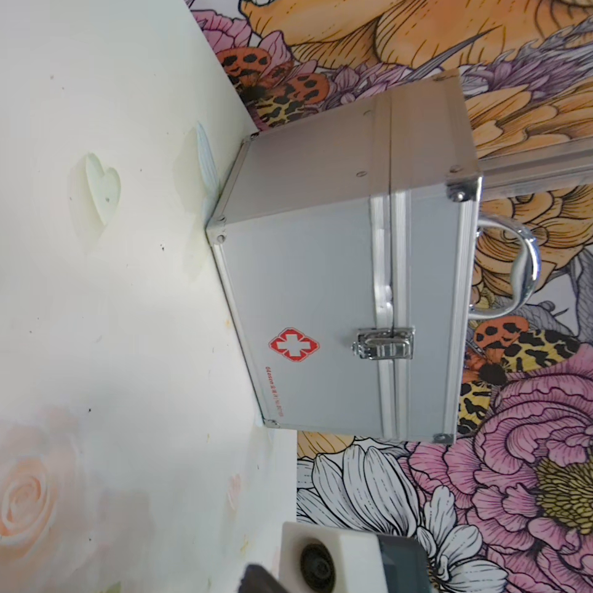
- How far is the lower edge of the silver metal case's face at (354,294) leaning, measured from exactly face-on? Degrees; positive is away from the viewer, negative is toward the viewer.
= 39
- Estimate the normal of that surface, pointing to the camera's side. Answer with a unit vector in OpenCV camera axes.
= (-0.10, 0.62, -0.77)
